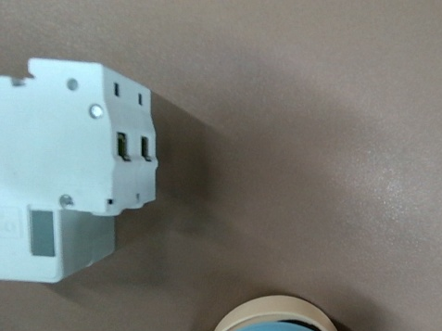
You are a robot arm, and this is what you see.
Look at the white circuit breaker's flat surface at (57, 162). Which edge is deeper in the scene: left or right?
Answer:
Left.
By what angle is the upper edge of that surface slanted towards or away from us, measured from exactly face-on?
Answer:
Towards by 3 degrees.
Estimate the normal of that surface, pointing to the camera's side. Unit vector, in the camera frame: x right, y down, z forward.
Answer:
(-0.16, 0.03, -0.99)
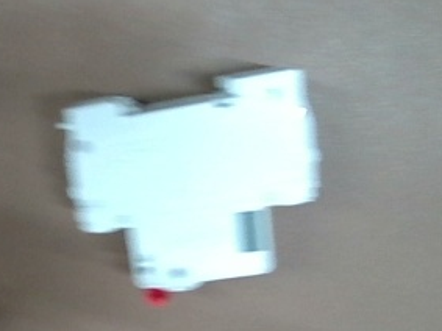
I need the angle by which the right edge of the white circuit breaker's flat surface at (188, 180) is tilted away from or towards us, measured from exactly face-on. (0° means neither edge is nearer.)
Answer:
Away by 5 degrees.
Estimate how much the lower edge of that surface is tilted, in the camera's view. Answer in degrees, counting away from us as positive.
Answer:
12
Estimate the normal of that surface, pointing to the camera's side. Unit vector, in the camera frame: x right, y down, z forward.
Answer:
(0.13, 0.19, -0.97)
